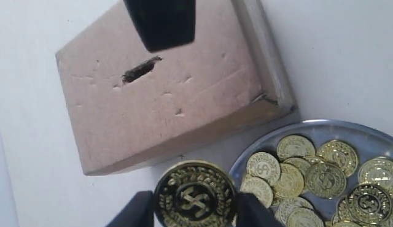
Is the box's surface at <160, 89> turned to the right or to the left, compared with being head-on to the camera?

left

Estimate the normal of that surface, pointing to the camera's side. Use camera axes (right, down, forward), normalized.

(-0.53, -0.06, -0.85)

